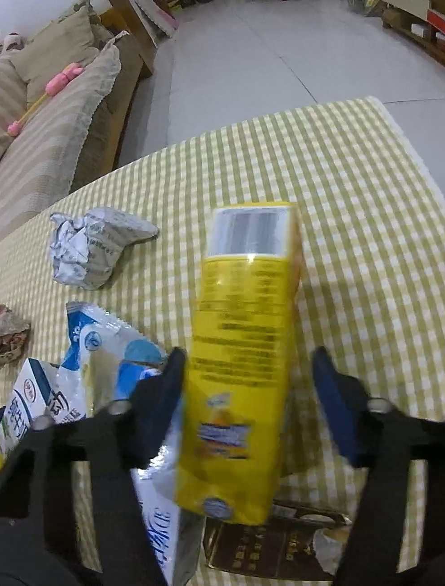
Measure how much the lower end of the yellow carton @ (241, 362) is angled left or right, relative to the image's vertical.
Left by 7 deg.
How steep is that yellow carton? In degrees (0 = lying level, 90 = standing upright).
1 deg.
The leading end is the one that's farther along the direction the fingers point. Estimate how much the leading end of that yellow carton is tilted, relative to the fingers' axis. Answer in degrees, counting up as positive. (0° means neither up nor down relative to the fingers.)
58
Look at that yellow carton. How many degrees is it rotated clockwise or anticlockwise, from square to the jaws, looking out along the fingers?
Clockwise by 8 deg.
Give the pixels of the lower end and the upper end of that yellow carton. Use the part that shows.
(221, 522) and (260, 199)
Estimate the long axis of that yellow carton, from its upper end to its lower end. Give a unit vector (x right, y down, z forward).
x=-0.14, y=0.96, z=-0.25
